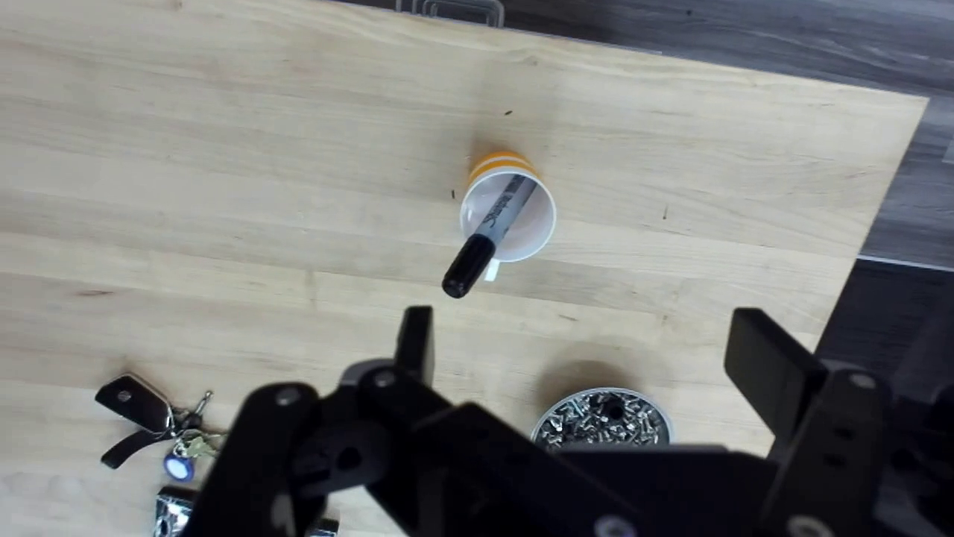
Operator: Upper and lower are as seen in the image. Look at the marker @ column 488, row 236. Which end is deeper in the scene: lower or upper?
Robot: the upper end
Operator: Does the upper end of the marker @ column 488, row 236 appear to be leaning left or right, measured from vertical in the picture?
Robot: right
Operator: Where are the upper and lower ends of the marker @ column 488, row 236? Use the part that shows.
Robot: column 528, row 177 and column 448, row 294
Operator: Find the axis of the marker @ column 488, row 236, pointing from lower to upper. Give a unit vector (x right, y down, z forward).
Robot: (0.46, -0.68, 0.57)
